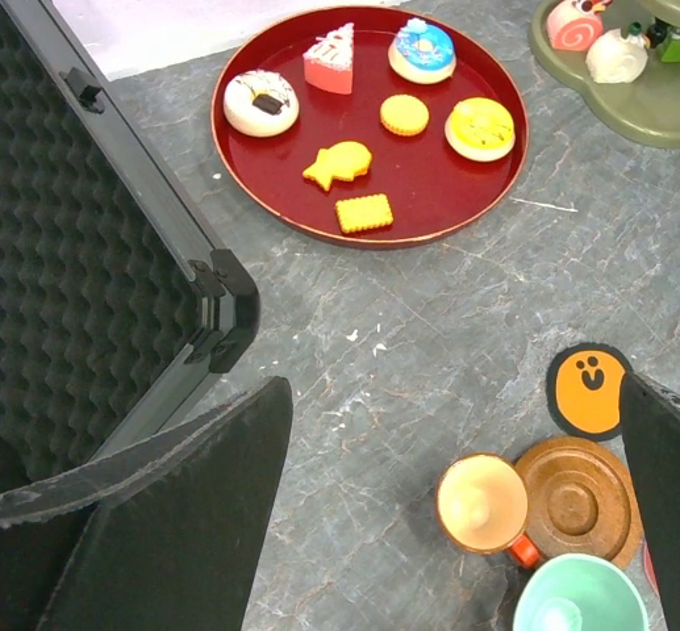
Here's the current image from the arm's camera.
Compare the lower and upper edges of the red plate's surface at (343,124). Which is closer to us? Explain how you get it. Normal (right, down, forward): x=-0.03, y=-0.43, z=-0.90
Result: Lower
